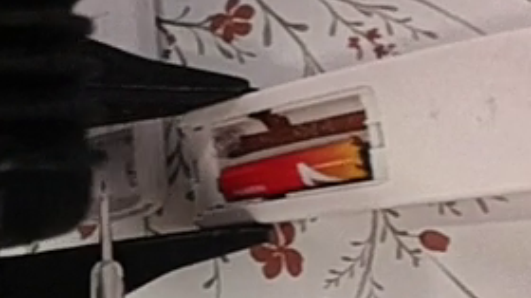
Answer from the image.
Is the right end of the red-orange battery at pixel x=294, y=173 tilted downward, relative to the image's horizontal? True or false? false
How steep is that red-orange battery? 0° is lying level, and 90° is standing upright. 5 deg
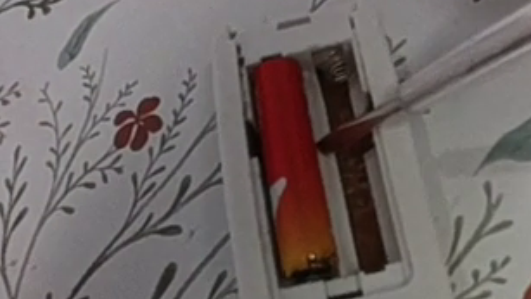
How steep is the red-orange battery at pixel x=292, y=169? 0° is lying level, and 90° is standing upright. 2 deg
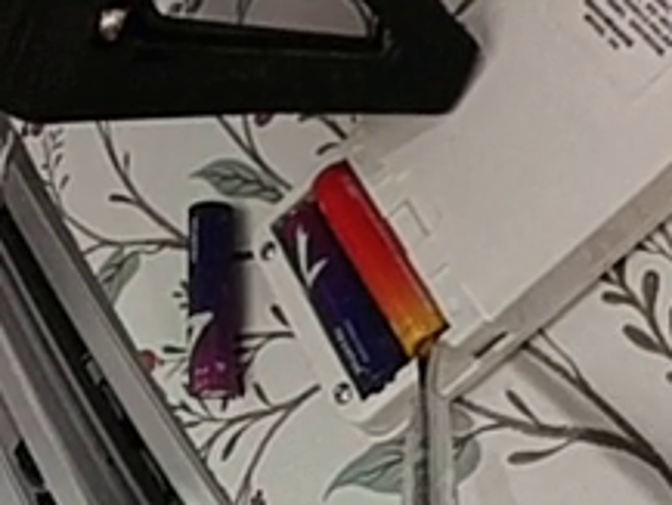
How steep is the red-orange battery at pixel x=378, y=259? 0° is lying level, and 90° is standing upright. 3 deg
